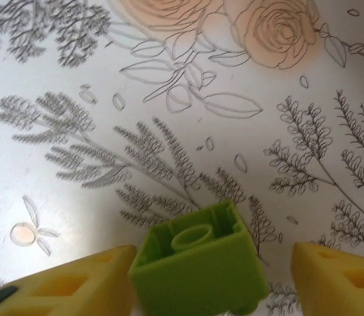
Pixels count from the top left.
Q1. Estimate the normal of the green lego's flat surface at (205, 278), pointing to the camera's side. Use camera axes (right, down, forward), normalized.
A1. (-0.06, 0.16, -0.99)

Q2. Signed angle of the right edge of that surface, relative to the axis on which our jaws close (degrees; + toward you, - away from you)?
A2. -3

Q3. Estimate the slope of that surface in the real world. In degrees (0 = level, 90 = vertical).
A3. 3 degrees.

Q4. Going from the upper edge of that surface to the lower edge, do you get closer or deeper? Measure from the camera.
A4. Deeper.

